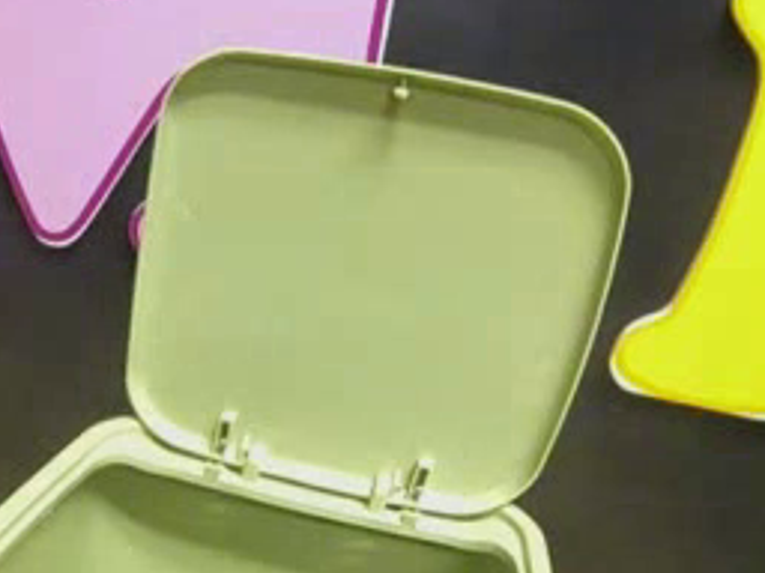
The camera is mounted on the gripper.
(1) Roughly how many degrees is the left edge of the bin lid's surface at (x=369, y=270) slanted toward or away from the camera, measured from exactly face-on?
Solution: 4° away from the camera
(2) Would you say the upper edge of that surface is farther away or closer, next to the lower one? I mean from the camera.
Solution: Closer
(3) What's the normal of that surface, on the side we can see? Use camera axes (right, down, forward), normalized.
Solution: x=-0.06, y=0.27, z=-0.96
